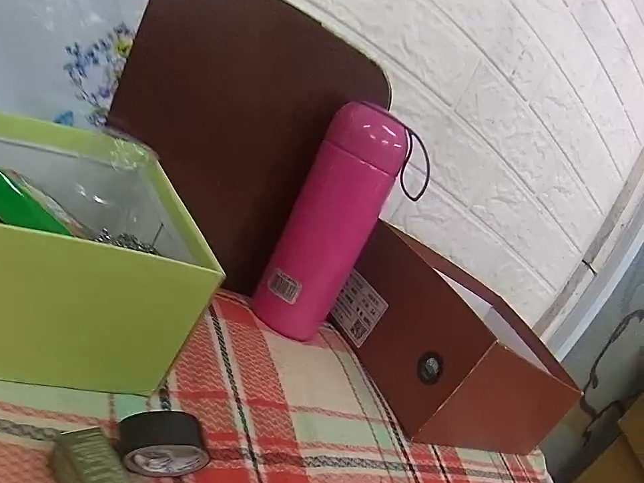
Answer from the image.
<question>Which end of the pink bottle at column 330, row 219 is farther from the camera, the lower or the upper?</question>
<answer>The lower end.</answer>
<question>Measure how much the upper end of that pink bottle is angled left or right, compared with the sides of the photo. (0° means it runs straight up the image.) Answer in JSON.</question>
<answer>{"direction": "right", "degrees": 24}</answer>
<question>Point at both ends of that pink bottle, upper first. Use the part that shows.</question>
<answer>column 377, row 107 and column 277, row 331</answer>
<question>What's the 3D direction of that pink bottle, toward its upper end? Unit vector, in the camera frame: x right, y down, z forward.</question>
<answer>x=0.43, y=-0.88, z=-0.19</answer>
